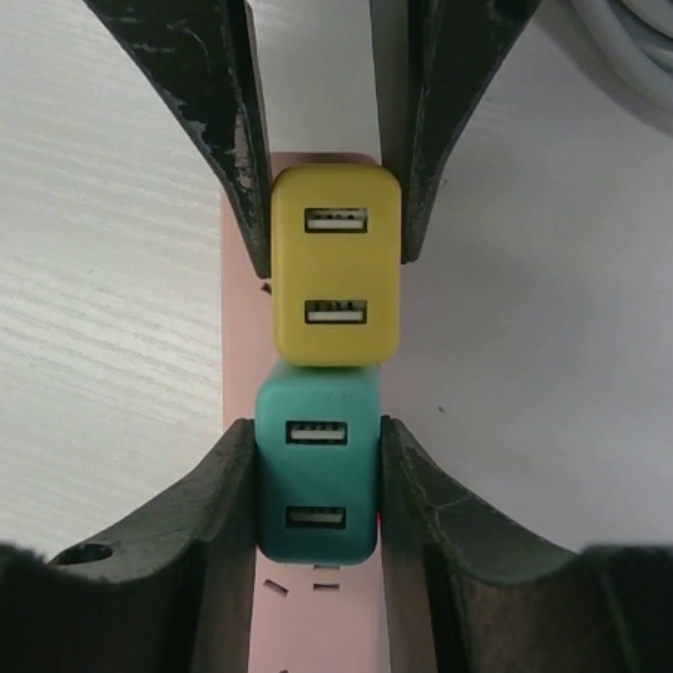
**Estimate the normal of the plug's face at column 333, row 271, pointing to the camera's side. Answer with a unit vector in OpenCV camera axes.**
x=0.00, y=0.11, z=-0.99

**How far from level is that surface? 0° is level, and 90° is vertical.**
1 deg

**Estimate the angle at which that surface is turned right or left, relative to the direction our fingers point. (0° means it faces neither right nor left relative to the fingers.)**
Left by 1 deg

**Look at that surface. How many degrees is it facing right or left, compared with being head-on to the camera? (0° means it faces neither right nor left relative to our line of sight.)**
0 deg

